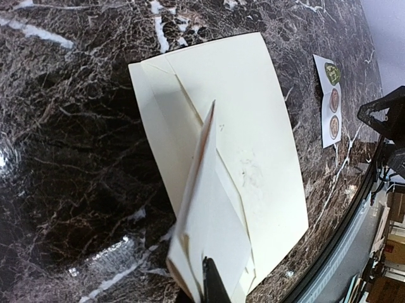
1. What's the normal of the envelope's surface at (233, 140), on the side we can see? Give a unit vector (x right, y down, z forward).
[0.55, 0.07, -0.83]
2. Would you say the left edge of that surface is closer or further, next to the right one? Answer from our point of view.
closer
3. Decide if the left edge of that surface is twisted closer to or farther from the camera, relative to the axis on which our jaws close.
closer to the camera
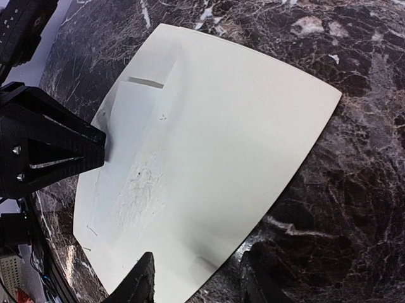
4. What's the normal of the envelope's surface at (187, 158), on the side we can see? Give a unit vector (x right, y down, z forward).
[-0.54, -0.09, -0.84]
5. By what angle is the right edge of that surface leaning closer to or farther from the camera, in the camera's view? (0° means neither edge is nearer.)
37 deg closer to the camera
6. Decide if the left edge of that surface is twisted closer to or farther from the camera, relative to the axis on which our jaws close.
farther from the camera
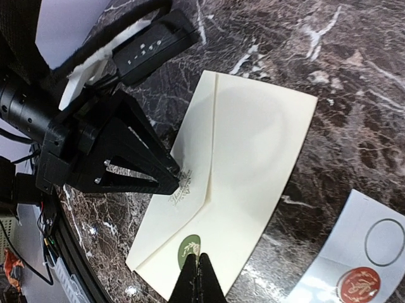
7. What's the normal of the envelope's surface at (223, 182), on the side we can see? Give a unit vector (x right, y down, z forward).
[-0.50, -0.18, -0.85]
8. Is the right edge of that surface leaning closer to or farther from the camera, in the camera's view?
closer to the camera
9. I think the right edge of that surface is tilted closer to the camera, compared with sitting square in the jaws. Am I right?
yes
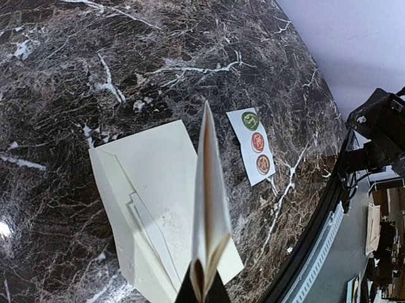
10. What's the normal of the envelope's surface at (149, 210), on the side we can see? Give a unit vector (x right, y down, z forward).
[0.55, -0.21, -0.81]
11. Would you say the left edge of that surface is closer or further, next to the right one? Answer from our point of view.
closer
